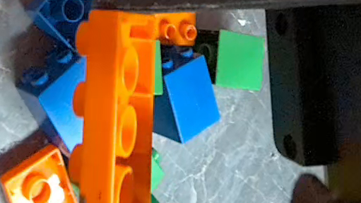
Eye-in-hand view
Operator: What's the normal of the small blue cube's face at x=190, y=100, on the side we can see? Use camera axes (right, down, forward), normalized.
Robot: (0.62, 0.14, -0.77)
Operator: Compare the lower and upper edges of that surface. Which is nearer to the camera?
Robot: The upper edge
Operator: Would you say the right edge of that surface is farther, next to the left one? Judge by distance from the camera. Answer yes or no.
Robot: Yes
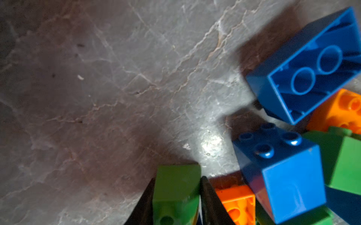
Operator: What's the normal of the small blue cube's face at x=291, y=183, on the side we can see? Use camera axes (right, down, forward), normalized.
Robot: (0.08, 0.22, -0.97)
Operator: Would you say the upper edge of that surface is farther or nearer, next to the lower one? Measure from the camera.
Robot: Nearer
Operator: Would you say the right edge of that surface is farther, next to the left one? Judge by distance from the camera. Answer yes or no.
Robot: Yes
